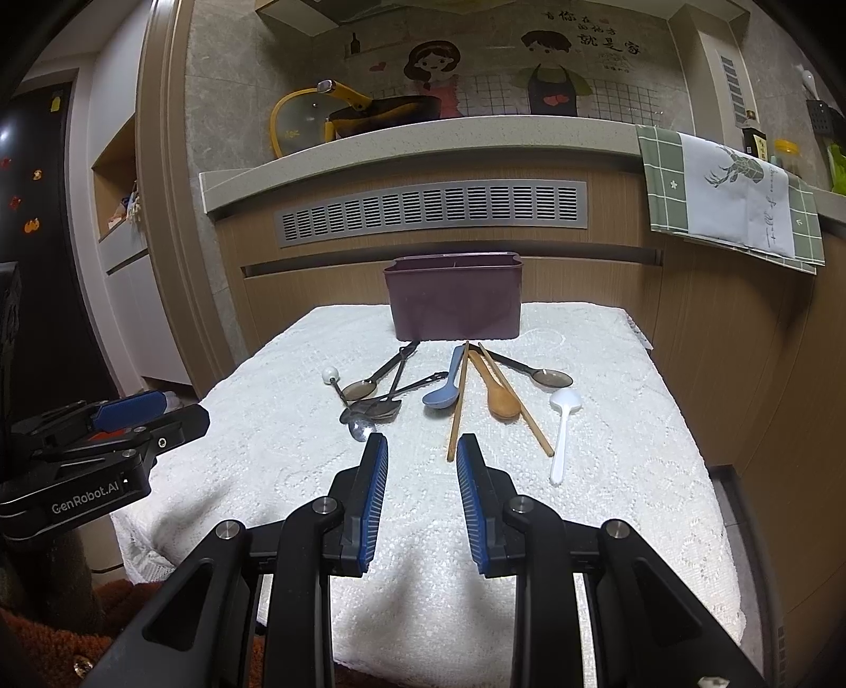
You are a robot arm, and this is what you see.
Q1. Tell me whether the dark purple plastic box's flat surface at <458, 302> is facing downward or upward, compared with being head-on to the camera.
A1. down

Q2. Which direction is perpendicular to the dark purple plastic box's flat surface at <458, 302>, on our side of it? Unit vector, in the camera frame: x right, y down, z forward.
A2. (-0.17, 0.48, -0.86)

